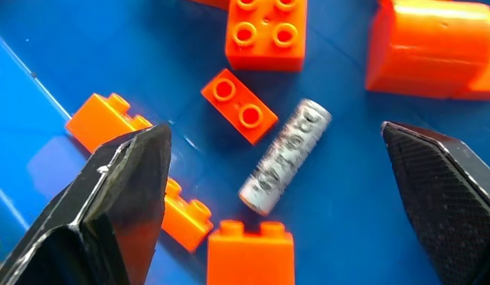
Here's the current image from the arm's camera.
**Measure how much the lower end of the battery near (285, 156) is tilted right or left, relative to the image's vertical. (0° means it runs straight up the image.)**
34° left

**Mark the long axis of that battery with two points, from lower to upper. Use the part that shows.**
(250, 208) and (319, 105)

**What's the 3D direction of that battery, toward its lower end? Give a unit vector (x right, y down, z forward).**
x=-0.57, y=0.82, z=0.01

